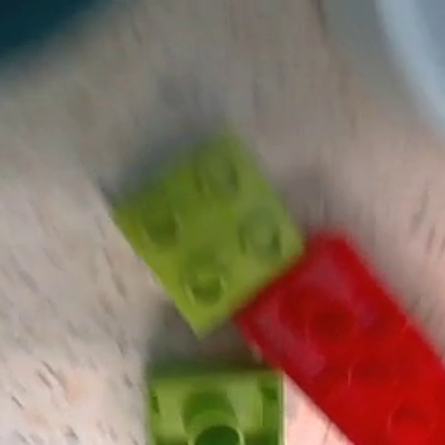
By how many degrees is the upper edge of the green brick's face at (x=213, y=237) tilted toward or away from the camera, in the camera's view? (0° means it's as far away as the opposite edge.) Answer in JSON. {"direction": "toward", "degrees": 4}
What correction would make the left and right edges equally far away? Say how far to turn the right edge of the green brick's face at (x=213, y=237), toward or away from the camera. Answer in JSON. {"turn": "toward", "degrees": 6}
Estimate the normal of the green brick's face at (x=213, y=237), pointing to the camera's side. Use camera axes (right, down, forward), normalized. x=0.12, y=0.05, z=-0.99
